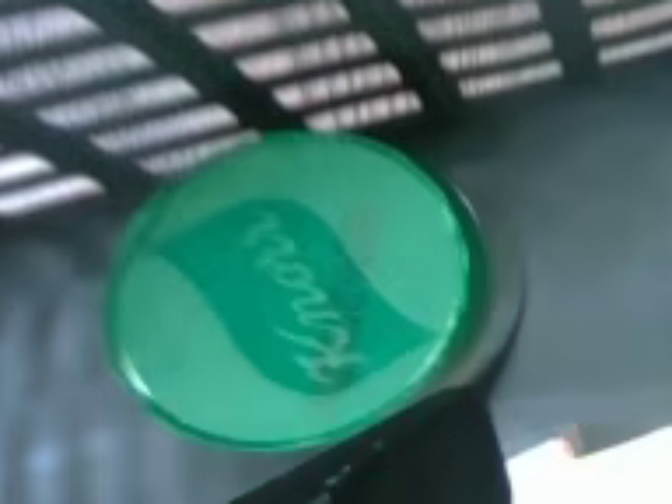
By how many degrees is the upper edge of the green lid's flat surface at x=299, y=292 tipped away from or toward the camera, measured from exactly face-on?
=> 3° away.
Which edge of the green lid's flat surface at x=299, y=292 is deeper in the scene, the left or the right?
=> Left.
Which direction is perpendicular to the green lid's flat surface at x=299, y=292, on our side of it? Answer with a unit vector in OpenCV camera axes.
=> x=-0.25, y=-0.08, z=-0.96
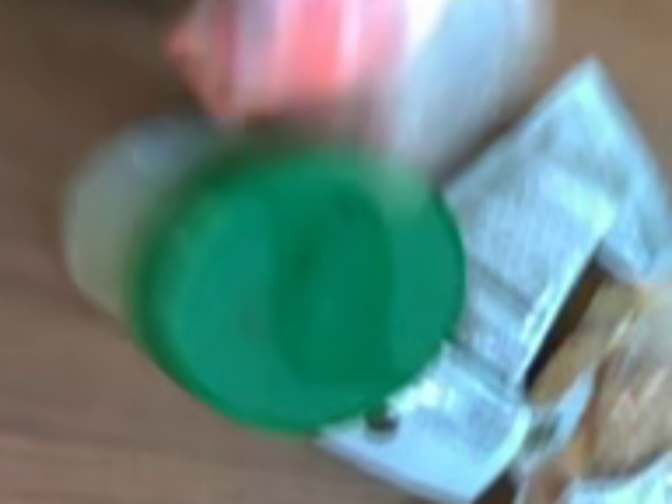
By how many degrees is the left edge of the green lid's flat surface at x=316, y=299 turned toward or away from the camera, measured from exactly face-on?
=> 21° toward.
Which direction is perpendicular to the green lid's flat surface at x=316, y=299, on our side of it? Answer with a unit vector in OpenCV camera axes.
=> x=0.37, y=0.17, z=-0.91
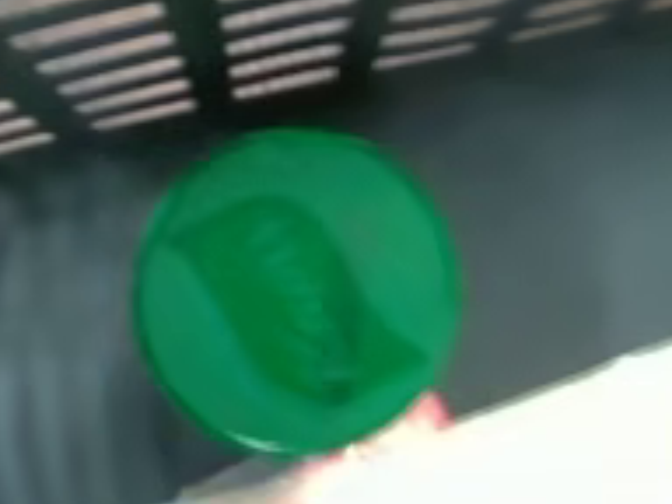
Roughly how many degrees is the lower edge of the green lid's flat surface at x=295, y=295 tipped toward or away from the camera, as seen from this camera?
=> 4° away.
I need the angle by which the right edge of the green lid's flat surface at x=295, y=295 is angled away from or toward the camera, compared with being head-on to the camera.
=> 1° away.
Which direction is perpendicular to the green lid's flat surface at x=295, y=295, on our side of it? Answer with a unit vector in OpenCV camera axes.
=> x=0.05, y=0.03, z=-1.00
